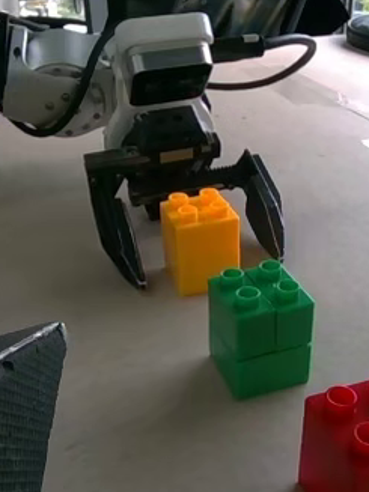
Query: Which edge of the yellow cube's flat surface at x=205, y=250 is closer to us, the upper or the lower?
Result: The upper edge
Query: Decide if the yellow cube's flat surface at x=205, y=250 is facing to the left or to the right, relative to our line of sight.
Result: To the right
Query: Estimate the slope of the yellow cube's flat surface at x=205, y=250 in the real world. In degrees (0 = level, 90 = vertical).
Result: 90 degrees
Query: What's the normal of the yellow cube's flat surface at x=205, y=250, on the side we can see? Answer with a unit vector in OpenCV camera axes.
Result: x=0.26, y=0.47, z=-0.84
